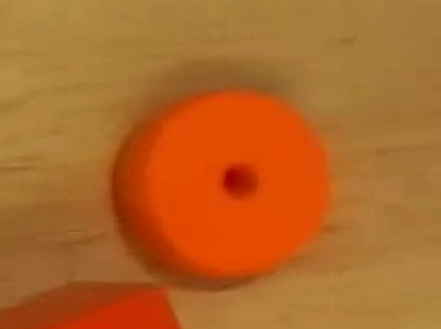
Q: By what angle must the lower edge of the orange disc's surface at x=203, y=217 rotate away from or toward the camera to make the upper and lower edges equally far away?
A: Turn it 2° away from the camera
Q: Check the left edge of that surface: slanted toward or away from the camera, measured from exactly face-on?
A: Toward
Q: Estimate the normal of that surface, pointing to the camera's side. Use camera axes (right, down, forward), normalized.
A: (0.53, -0.05, -0.85)
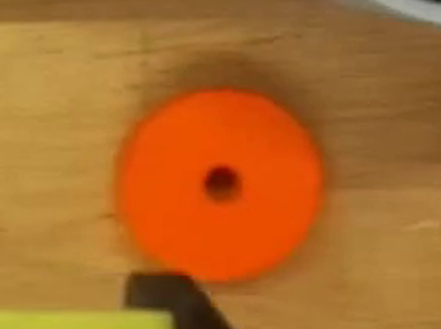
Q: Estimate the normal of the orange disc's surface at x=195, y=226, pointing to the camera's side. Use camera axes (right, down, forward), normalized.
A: (0.14, 0.05, -0.99)
